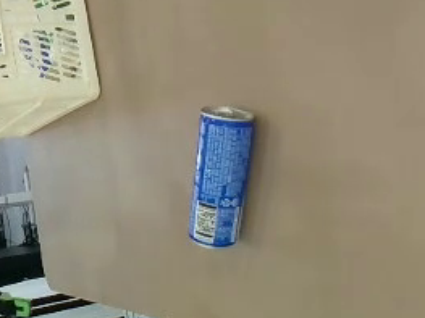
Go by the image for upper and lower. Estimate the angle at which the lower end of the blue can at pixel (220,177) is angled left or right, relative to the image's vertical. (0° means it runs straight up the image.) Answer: 7 degrees left
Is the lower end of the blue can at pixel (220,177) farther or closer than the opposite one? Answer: farther
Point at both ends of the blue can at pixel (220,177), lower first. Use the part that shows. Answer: (210,247) and (228,106)
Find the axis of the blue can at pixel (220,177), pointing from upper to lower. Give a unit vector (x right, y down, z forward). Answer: (-0.12, 0.95, 0.27)
